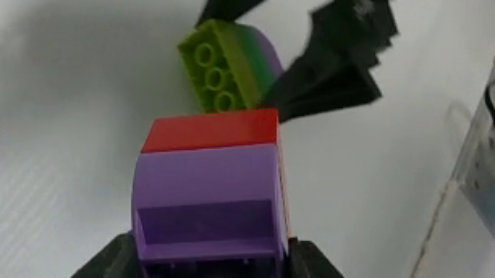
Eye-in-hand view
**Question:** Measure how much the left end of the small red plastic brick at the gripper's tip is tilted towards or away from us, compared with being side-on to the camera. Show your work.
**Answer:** Ends: left x=141, y=138; right x=278, y=125
Axis, right to left (right, down, forward): [-1.00, 0.09, -0.01]
Result: away by 3 degrees

